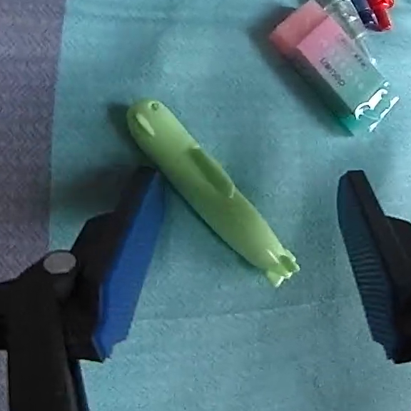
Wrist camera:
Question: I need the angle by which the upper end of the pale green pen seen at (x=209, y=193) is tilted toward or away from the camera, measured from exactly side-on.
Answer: Toward by 2 degrees.

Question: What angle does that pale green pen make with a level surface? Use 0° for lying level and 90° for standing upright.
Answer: 2 degrees.

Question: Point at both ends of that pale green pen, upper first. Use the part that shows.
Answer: (x=134, y=103) and (x=288, y=279)

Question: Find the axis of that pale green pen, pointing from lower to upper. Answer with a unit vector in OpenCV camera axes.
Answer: (-0.65, -0.75, -0.05)

